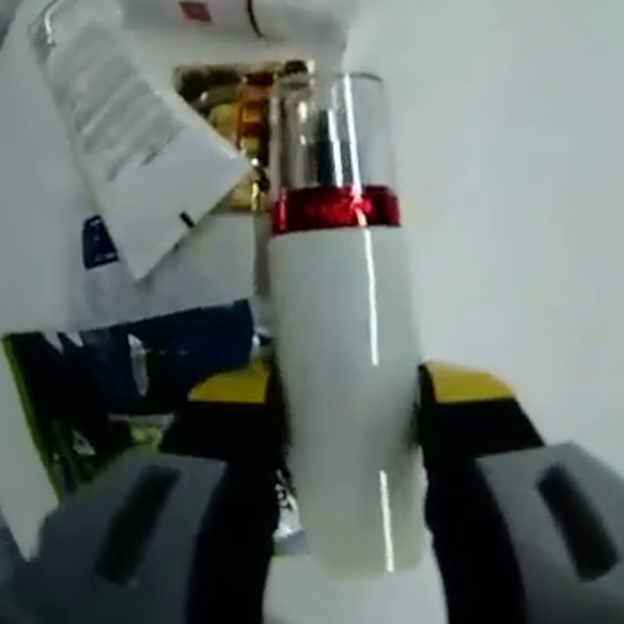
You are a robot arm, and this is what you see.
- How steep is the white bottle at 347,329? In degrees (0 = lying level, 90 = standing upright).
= 4 degrees
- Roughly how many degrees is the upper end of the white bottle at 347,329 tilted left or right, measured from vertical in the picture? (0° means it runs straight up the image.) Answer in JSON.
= {"direction": "left", "degrees": 6}
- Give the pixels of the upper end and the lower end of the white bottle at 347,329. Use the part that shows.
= 324,75 and 377,574
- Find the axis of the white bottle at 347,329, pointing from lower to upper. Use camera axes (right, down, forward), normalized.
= x=-0.09, y=-1.00, z=-0.01
